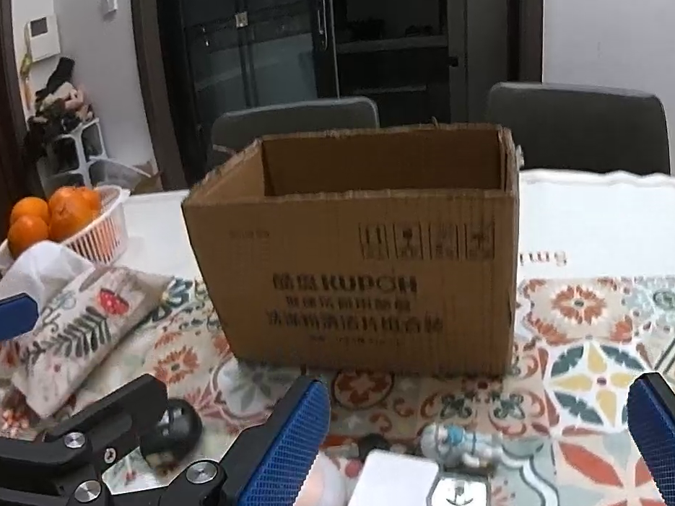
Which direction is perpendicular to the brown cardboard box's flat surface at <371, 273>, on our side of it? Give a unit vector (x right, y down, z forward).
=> [-0.29, 0.54, -0.79]
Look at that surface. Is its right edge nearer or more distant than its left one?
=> nearer
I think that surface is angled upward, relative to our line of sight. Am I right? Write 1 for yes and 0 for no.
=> 0
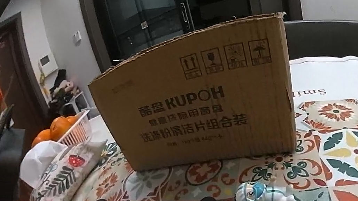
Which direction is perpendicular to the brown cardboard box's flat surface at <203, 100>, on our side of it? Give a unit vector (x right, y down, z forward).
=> [-0.35, 0.46, -0.82]
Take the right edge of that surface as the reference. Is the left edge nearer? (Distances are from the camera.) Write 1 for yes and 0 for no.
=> 0
